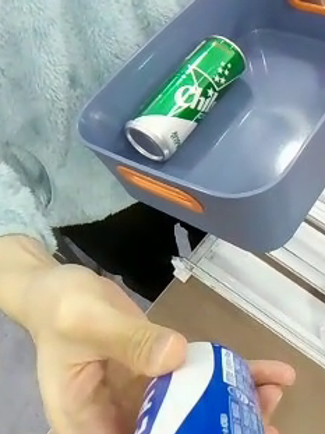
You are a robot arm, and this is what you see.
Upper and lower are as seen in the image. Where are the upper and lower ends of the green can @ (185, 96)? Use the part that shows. (234, 42) and (139, 152)
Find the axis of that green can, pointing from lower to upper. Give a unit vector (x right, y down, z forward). x=0.57, y=-0.78, z=0.26
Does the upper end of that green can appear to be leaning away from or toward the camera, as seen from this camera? Away from the camera
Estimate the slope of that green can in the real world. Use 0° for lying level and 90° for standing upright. 0°
